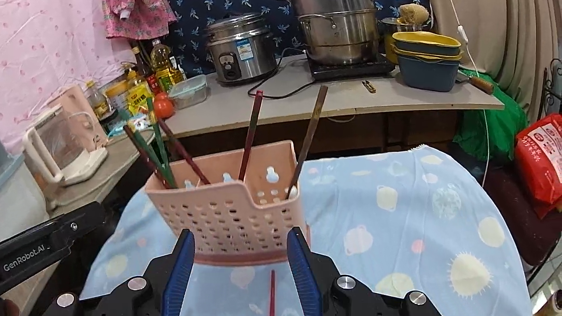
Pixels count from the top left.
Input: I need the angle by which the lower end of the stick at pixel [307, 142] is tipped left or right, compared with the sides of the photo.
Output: left by 18°
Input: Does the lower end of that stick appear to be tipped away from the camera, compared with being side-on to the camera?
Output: yes
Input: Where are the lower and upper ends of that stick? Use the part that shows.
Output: [287, 199] and [324, 85]
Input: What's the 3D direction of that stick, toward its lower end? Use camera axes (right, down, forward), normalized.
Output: x=-0.29, y=0.92, z=0.26
